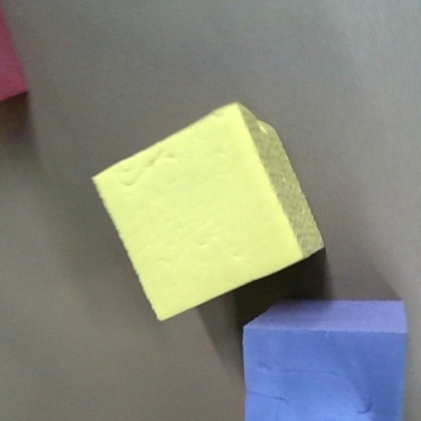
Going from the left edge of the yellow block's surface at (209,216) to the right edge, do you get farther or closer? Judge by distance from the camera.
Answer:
closer
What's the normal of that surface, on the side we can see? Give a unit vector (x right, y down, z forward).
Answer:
[-0.35, -0.04, -0.94]
